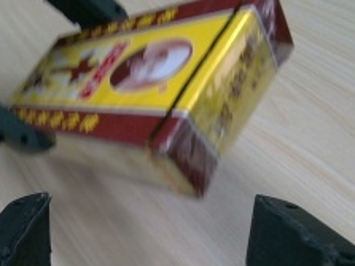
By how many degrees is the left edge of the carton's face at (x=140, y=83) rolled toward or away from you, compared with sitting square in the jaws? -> 36° away.
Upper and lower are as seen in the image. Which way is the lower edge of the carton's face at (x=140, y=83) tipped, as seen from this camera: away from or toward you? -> Toward.
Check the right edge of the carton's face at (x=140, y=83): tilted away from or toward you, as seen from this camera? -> Toward.
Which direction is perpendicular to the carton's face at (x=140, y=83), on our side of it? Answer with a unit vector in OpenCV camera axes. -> (-0.47, -0.61, -0.64)
